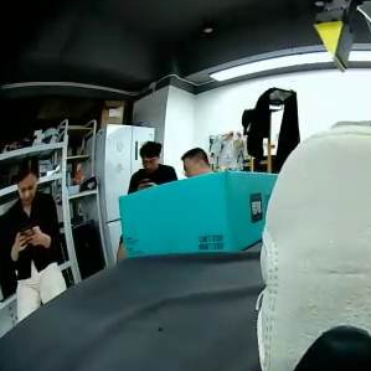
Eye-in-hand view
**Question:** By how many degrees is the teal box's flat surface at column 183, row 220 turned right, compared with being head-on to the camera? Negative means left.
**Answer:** -40

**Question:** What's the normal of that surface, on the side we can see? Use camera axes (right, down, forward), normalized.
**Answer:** (-0.64, 0.04, -0.77)

